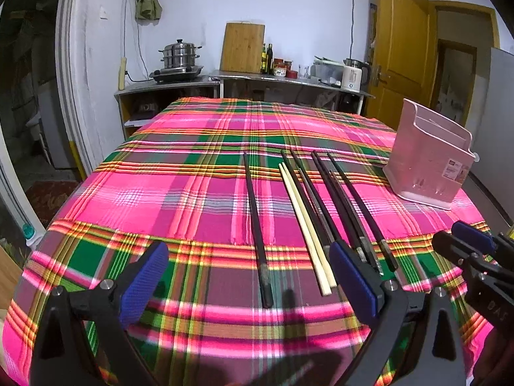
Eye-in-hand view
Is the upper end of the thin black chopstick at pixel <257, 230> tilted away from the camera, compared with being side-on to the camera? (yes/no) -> Yes.
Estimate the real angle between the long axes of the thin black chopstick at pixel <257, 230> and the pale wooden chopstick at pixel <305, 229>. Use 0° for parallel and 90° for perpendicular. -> 0°.
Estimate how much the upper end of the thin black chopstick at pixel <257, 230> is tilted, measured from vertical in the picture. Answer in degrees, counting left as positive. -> 9
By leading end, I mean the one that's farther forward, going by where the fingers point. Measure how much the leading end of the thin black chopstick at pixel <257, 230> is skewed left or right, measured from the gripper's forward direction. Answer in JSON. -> {"direction": "left", "degrees": 5}
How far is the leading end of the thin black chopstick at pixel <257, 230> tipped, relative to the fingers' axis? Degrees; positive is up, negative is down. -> 22
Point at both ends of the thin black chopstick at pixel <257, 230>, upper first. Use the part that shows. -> <244, 152> and <269, 308>
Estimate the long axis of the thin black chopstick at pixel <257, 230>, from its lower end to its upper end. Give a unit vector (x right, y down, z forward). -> (-0.12, -0.63, 0.76)
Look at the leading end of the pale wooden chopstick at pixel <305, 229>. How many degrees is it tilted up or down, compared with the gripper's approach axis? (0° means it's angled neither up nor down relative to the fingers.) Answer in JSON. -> {"direction": "up", "degrees": 21}
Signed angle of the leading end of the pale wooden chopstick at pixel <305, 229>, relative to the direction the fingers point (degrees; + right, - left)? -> -4
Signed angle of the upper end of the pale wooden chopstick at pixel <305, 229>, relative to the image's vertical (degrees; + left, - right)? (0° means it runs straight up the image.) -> 20
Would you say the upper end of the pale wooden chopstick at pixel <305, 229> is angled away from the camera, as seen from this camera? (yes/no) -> Yes.
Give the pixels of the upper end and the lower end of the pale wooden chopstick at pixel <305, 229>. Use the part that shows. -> <279, 163> and <327, 295>
